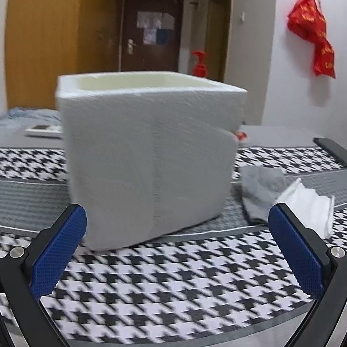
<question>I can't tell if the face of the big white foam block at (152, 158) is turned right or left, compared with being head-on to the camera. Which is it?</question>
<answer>Right.</answer>
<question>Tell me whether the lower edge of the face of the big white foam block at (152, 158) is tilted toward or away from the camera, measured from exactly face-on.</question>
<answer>Away.</answer>
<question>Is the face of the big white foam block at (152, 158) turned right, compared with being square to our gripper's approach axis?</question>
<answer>Yes.</answer>
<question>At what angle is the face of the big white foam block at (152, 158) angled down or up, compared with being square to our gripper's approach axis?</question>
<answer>9° down.</answer>
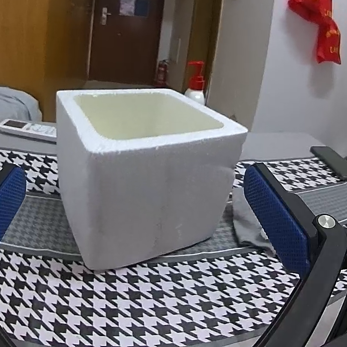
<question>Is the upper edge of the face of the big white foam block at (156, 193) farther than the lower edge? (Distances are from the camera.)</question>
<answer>No.</answer>
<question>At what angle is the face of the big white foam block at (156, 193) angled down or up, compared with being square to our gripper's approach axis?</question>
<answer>1° down.</answer>
